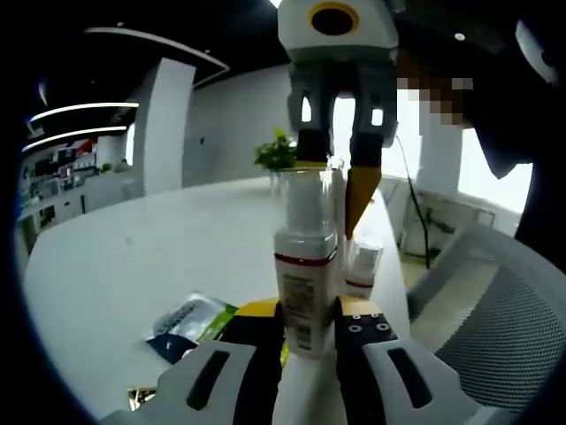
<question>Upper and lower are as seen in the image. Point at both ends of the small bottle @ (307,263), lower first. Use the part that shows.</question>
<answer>(306,357) and (307,168)</answer>
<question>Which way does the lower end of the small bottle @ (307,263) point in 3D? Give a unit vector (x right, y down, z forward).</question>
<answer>x=0.03, y=0.98, z=0.20</answer>
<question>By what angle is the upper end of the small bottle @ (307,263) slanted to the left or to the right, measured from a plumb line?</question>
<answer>6° to the left.</answer>
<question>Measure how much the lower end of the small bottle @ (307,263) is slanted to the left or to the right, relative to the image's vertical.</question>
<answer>0°.</answer>
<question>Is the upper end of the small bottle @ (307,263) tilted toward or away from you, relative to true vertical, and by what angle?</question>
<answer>3° away from me.</answer>
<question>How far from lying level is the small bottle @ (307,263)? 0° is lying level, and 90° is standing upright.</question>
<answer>83°.</answer>
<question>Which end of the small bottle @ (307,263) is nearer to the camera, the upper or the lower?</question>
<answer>The upper end.</answer>
